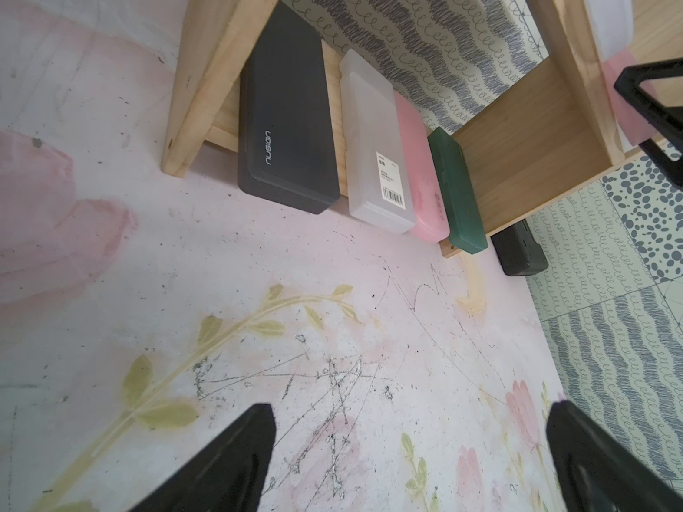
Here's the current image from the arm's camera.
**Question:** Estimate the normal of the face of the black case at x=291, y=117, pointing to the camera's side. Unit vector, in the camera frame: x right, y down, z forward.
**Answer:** [0.57, -0.39, -0.72]

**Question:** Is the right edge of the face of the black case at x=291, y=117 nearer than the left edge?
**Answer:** No.

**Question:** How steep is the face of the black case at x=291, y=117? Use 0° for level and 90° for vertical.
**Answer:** 1 degree.

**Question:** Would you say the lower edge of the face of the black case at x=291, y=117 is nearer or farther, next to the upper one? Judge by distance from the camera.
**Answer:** Nearer.

